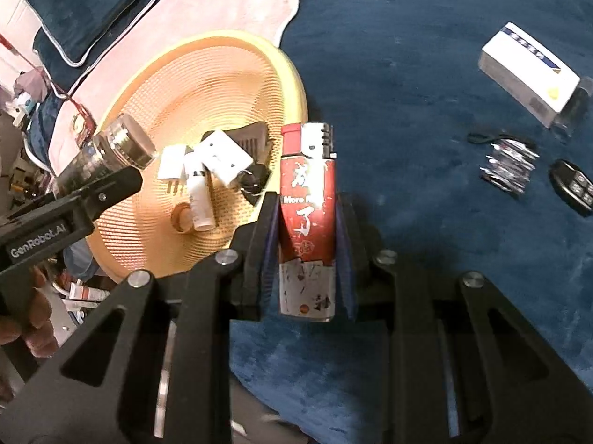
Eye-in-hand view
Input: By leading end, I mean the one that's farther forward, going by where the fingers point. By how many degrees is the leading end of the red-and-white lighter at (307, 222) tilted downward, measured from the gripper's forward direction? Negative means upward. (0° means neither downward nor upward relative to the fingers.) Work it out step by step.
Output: Ends: upper (309, 122); lower (305, 321)
Axis, lower to upper (right, down, forward): x=0.02, y=-1.00, z=-0.02
Fingers: x=0.02, y=-0.53, z=0.85
Result: -59
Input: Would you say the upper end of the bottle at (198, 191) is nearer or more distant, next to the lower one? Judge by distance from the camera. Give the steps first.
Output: Ends: upper (192, 151); lower (207, 230)
Axis, lower to upper (right, down, forward): x=-0.31, y=-0.93, z=0.21
Result: More distant
